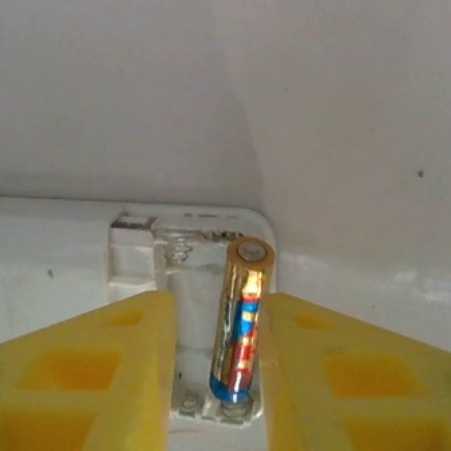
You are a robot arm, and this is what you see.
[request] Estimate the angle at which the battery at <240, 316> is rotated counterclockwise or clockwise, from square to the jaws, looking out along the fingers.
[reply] Clockwise by 7°.
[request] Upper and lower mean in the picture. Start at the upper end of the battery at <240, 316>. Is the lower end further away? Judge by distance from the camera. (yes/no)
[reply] Yes.
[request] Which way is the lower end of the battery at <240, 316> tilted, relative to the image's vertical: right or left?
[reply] Left.
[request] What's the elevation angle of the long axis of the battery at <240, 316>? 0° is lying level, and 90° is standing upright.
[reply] 2°.
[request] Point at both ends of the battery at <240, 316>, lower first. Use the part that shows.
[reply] <226, 402> and <253, 237>
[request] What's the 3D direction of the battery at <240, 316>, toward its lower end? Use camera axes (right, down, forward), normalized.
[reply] [-0.13, 0.89, 0.43]
